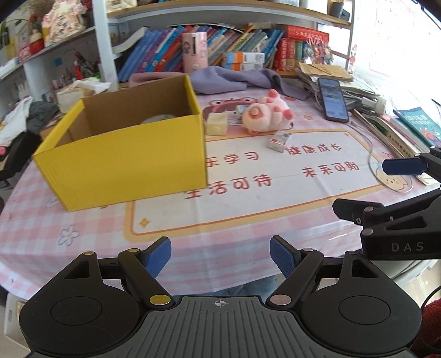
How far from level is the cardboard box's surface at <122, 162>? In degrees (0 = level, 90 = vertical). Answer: 89 deg.
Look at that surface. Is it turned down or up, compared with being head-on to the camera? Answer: Down.
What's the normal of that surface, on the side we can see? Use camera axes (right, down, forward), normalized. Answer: (0.23, 0.67, -0.70)
